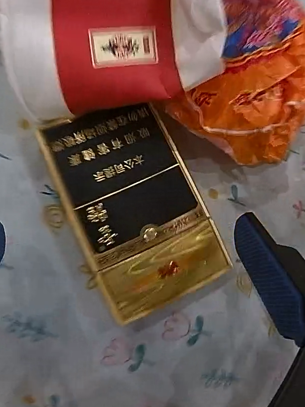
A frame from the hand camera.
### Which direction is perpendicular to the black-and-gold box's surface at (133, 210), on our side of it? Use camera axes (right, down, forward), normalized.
[0.20, -0.12, -0.97]

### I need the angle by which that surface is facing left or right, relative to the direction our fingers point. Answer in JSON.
{"direction": "right", "degrees": 6}

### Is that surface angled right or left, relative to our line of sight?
Right.

